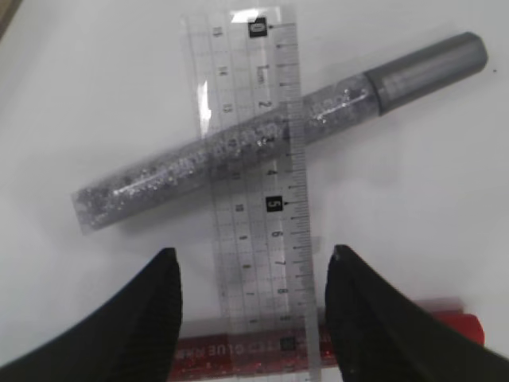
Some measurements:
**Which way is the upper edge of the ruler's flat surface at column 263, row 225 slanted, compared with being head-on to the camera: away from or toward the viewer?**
toward

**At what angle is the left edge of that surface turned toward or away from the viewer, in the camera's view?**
1 deg away

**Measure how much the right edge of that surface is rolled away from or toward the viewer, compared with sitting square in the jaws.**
4 deg toward

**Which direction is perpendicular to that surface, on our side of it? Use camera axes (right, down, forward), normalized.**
[-0.04, 0.33, -0.94]

